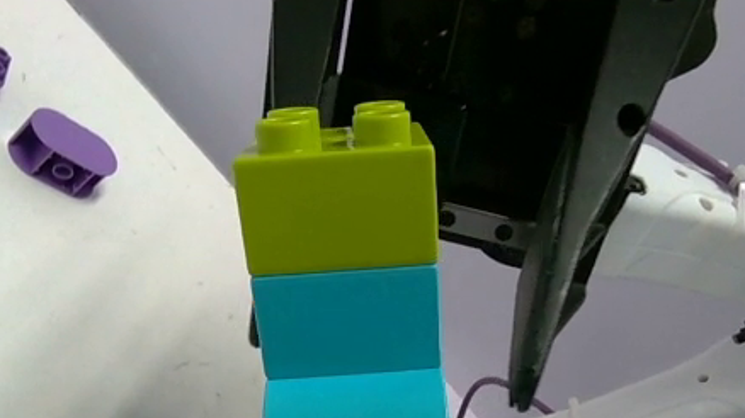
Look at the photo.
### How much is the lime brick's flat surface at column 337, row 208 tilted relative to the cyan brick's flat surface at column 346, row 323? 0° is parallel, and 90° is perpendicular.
1 degree

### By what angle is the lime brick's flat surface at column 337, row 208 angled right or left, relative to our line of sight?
Left by 3 degrees

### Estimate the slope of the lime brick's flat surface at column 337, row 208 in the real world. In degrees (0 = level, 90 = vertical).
77 degrees

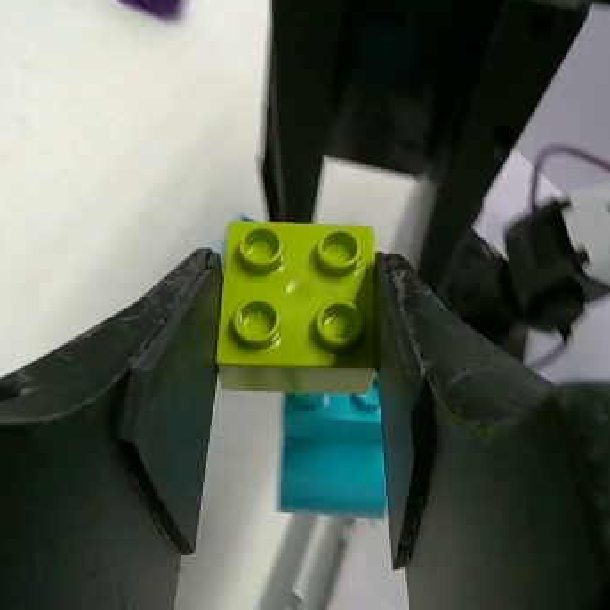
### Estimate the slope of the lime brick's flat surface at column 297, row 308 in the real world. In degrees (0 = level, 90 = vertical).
34 degrees

